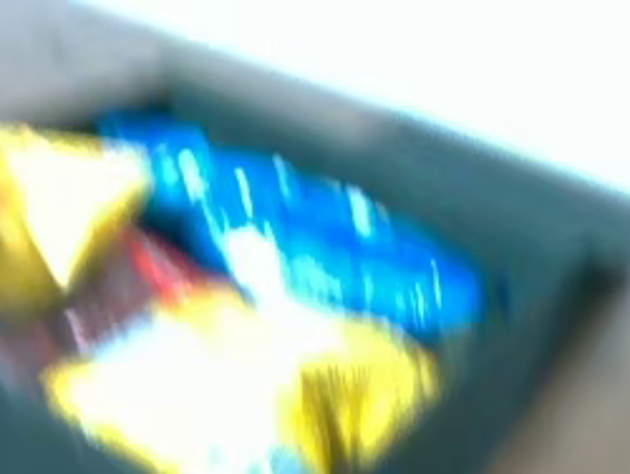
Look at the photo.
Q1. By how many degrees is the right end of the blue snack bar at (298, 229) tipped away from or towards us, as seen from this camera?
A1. Towards by 21°.

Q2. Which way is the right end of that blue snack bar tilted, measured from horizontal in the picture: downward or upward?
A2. Down.

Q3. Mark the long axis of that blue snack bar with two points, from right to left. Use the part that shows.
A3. (482, 316) and (95, 134)

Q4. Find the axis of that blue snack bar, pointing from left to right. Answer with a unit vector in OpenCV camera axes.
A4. (0.86, 0.39, -0.32)

